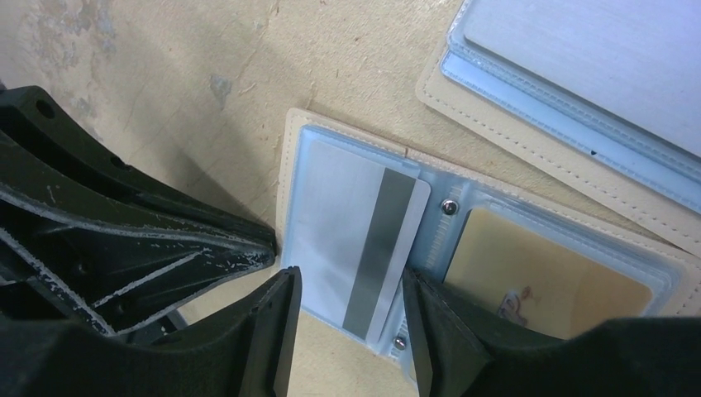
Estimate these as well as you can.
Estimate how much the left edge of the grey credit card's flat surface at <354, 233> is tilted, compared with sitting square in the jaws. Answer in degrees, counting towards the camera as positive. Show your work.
Normal (right, down, forward): (-0.52, 0.28, -0.81)
Line between the fingertips: (1.00, 0.00, 0.00)
Result: -31

